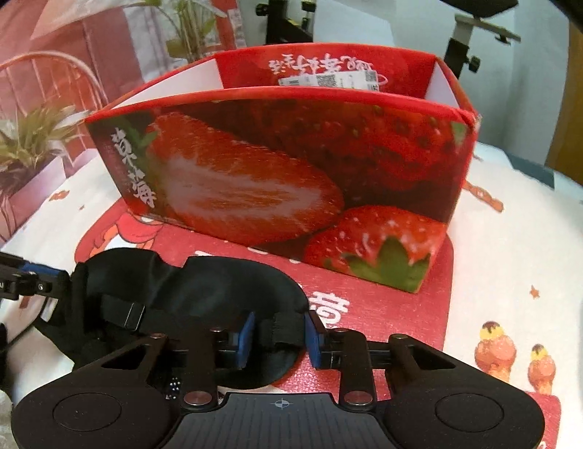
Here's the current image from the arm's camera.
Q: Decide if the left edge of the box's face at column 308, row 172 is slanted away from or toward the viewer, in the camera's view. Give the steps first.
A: Normal (right, down, forward): (-0.41, 0.66, -0.63)
Result: away from the viewer
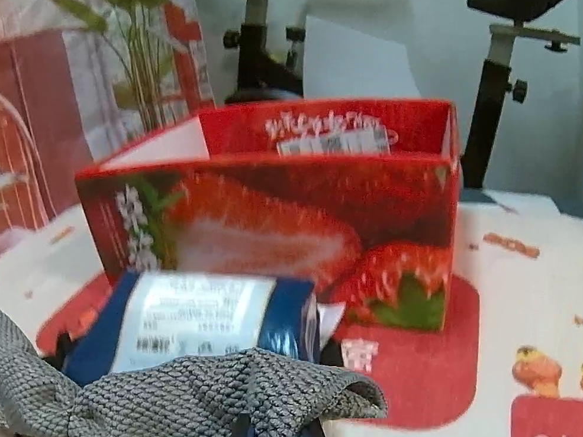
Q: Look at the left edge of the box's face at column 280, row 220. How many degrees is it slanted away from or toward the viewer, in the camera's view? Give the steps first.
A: Normal (right, down, forward): (-0.33, 0.42, -0.84)
Result: 23° away from the viewer
